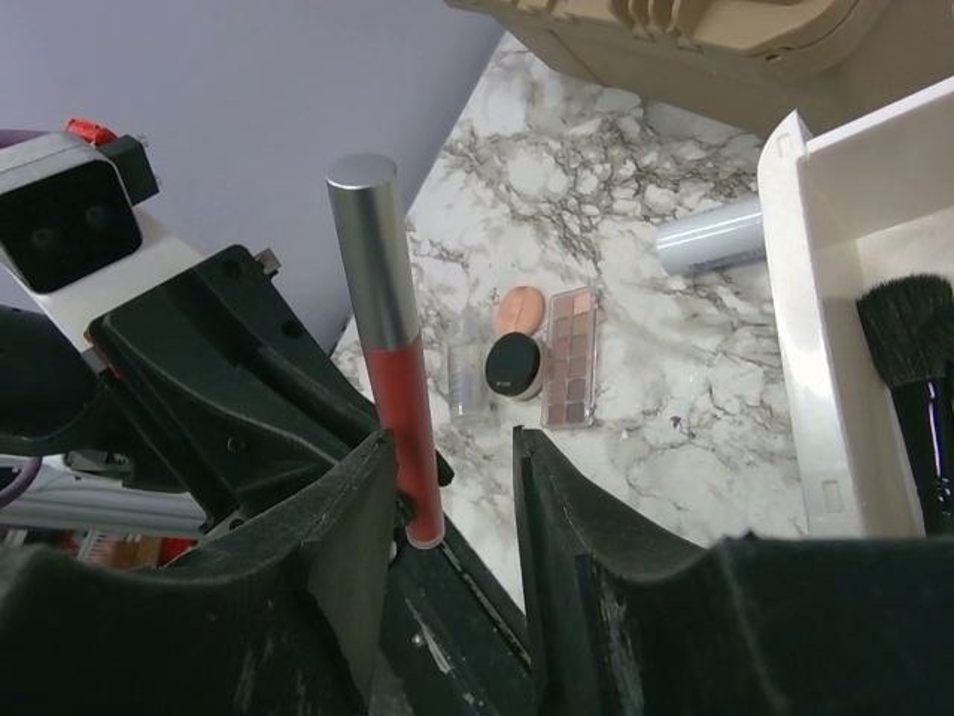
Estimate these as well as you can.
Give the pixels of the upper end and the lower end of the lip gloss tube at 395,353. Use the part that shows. 358,154 and 431,547
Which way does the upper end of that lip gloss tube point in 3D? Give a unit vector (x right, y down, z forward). (-0.04, -0.72, -0.69)
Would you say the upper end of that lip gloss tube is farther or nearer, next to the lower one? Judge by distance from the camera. nearer
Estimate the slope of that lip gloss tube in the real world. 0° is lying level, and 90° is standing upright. 44 degrees
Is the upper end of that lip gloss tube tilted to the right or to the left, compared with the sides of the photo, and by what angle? 11 degrees left
